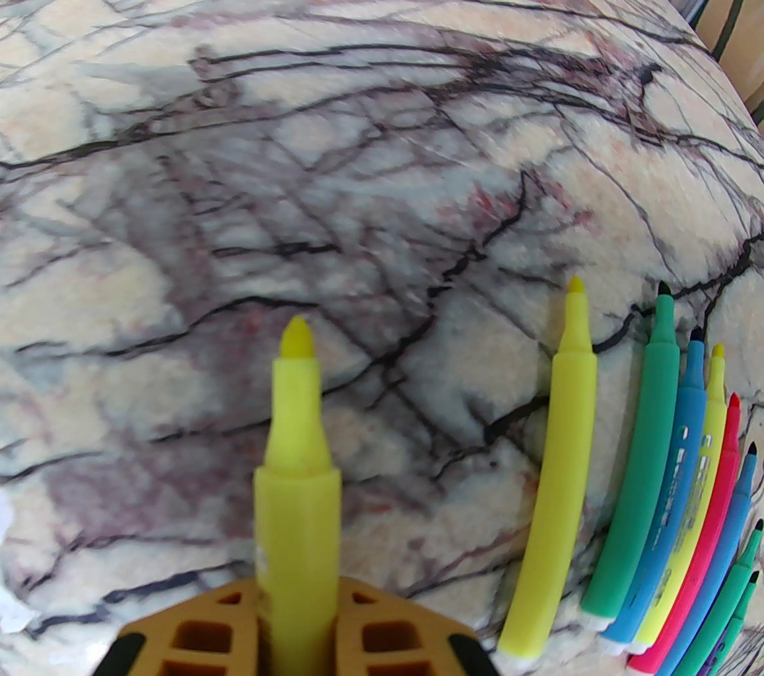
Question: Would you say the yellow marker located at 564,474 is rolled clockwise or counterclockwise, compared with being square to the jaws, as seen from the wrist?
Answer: clockwise

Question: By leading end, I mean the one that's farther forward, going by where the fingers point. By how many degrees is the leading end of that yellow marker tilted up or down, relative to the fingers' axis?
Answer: up by 51 degrees

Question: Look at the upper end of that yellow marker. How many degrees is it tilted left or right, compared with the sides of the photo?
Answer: right by 8 degrees

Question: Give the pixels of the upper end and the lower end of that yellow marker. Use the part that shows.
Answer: 572,277 and 517,661

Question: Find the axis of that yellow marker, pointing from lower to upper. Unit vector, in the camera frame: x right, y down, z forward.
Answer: (0.11, -0.97, 0.23)

